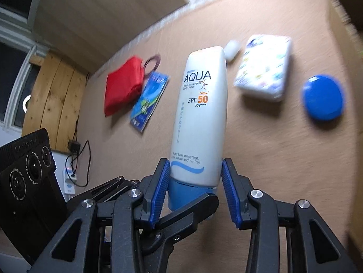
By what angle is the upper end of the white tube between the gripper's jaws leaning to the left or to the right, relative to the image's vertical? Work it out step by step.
Ends: upper (207,45); lower (188,212)
Result: 6° right

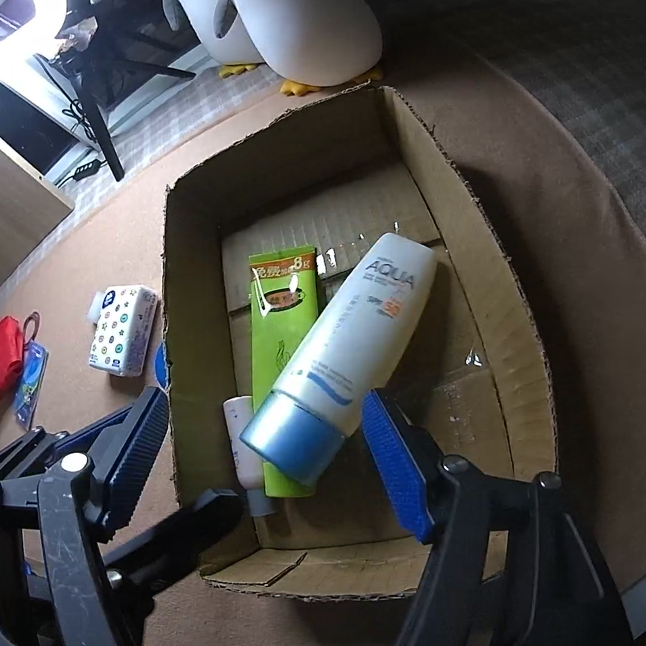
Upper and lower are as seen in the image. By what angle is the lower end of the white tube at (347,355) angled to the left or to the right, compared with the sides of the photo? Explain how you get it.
Ends: lower (271,464); upper (415,240)
Result: 33° left

